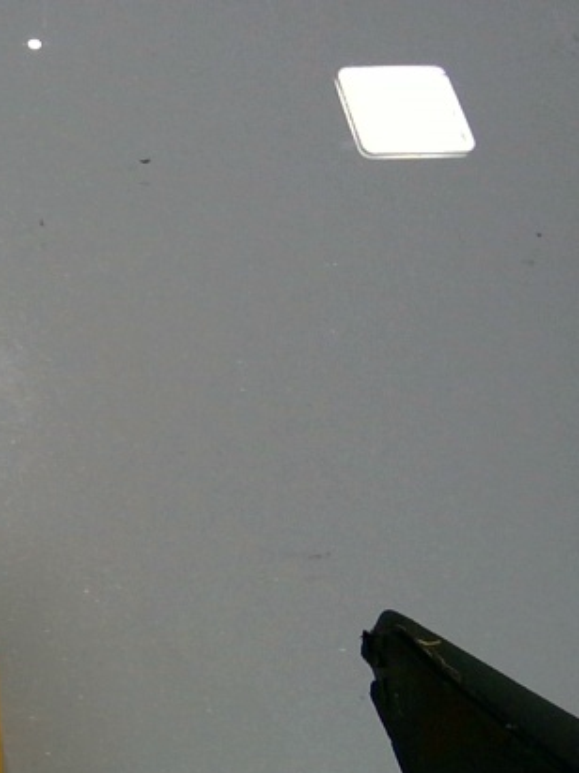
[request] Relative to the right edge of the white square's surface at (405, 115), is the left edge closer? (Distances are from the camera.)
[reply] Yes.
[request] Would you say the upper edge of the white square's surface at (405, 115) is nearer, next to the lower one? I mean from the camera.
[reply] No.
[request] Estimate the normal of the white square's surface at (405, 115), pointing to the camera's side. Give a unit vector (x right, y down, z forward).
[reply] [0.36, -0.49, -0.79]
